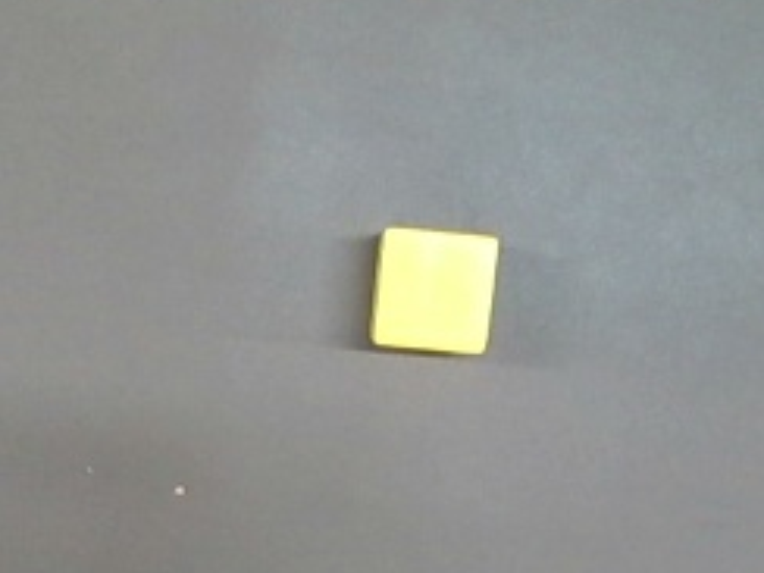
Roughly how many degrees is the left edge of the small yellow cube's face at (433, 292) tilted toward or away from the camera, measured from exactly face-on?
Toward the camera by 3°

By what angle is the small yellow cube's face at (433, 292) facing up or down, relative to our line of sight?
Down by 2°

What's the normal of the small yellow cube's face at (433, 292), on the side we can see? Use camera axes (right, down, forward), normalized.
(0.01, 0.03, -1.00)

